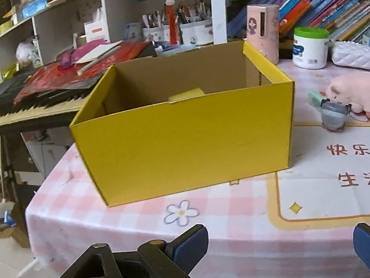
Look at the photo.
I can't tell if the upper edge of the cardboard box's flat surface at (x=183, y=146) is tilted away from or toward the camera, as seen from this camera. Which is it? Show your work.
Normal (right, down, forward): (0.06, 0.54, -0.84)
Result: toward
